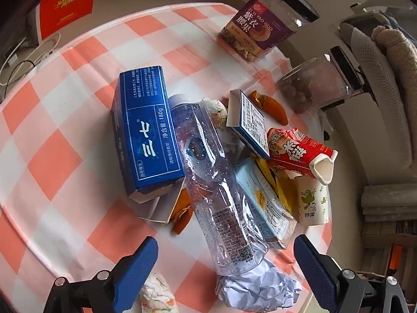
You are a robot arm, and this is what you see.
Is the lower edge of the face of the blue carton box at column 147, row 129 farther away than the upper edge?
no

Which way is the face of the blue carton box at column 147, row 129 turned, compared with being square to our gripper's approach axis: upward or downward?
up

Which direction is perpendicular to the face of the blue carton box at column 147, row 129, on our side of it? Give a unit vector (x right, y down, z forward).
[0.38, -0.25, -0.89]

